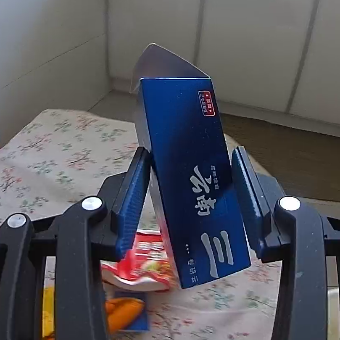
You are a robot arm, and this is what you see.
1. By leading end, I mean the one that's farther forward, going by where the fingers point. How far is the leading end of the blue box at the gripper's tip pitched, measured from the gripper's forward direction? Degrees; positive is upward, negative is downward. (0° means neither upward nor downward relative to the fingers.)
60
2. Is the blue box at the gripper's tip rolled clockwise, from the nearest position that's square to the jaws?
no
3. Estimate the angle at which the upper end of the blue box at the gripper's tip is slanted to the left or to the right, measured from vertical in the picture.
12 degrees left
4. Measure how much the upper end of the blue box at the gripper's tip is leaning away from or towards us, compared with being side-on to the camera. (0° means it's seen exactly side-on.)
1 degree towards
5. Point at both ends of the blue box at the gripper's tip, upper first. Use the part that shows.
(163, 41) and (214, 282)
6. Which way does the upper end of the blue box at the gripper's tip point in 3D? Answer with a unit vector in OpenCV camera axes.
(-0.20, -0.98, -0.03)
